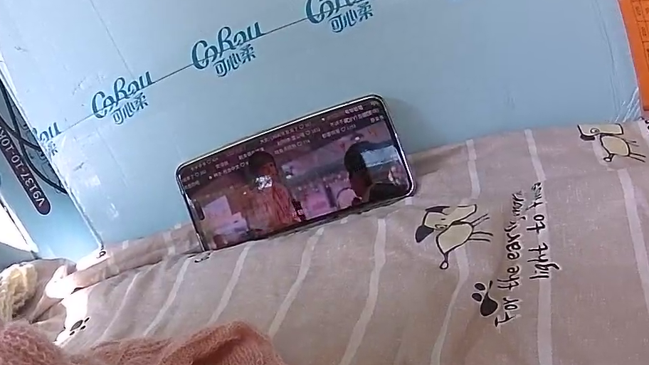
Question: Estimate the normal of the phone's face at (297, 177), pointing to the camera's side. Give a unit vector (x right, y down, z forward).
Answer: x=-0.14, y=-0.10, z=-0.99

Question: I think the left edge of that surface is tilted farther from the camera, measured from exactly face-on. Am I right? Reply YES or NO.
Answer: YES

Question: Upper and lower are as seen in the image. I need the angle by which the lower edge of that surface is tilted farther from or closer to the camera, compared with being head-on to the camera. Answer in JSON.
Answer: {"direction": "closer", "degrees": 6}

